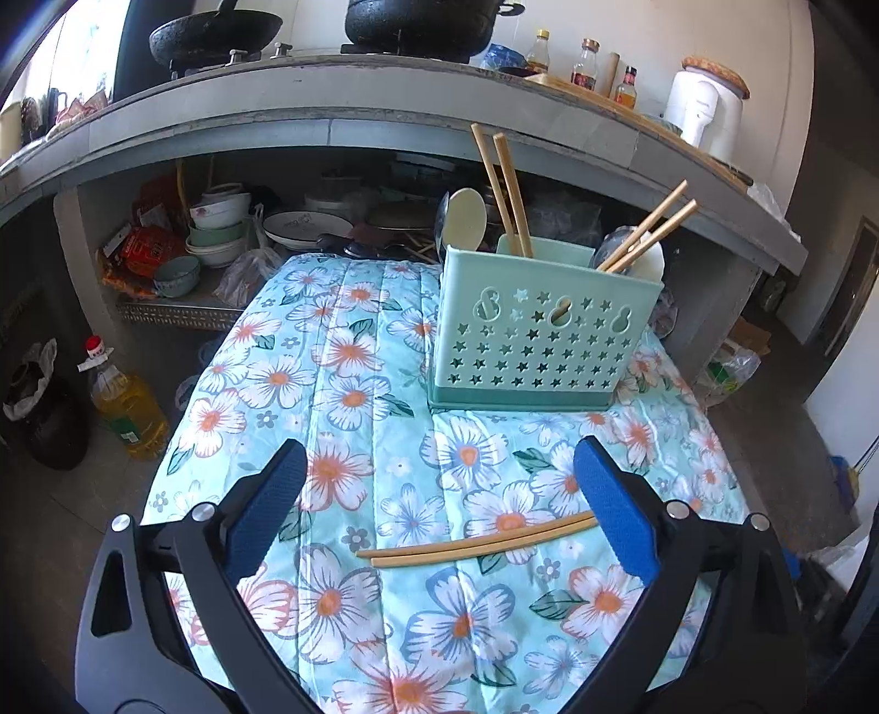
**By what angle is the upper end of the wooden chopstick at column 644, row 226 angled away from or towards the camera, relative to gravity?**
3° away

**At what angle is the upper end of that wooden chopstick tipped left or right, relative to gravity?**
20° right

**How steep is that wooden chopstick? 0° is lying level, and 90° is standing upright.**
69°

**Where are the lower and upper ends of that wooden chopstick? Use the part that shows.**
column 599, row 272 and column 687, row 181

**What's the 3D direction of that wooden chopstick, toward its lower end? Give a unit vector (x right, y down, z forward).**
(-0.47, 0.54, 0.70)

